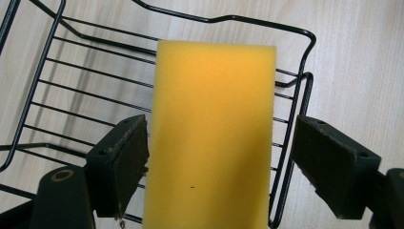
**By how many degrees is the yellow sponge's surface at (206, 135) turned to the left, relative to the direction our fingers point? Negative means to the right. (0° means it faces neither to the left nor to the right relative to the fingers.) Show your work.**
Normal (right, down, forward): x=-0.02, y=-0.07, z=-1.00
Fingers: x=0.00, y=-0.30, z=0.95
Result: 1

